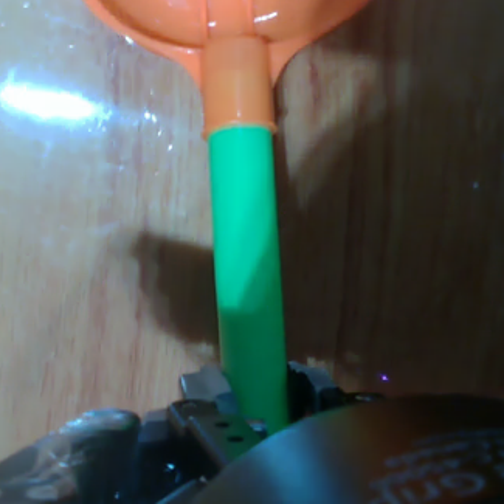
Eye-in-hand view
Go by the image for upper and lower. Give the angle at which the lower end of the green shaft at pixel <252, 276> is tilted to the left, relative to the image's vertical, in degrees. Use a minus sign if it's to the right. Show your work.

Ends: lower <263, 432>; upper <241, 125>
Result: -4

